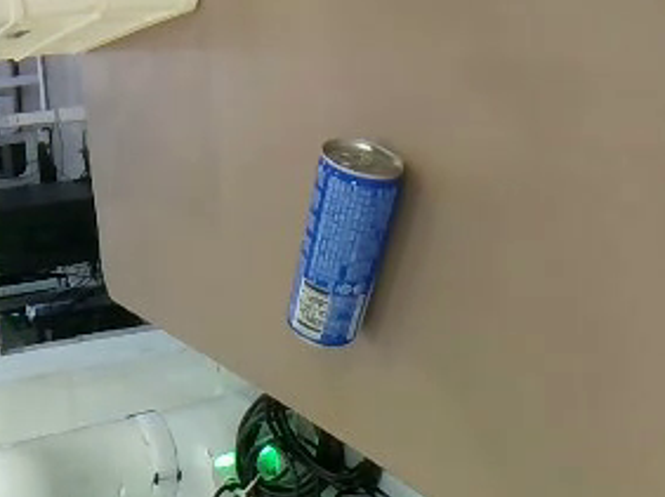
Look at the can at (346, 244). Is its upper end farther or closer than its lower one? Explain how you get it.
Ends: upper (369, 141); lower (322, 346)
Axis, lower to upper (right, down, forward): (0.20, -0.86, -0.47)
Result: closer
